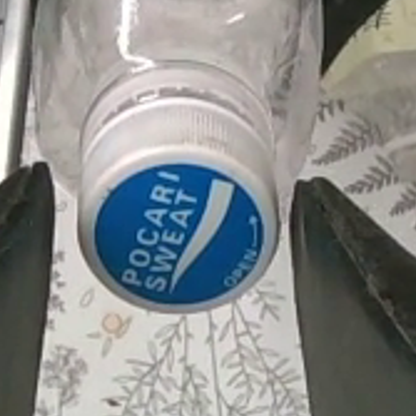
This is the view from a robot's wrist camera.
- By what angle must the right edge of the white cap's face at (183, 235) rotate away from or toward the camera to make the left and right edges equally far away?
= Turn it 2 degrees toward the camera
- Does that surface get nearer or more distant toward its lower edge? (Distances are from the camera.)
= More distant
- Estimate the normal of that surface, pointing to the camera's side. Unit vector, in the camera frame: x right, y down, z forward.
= [0.06, 0.55, -0.84]
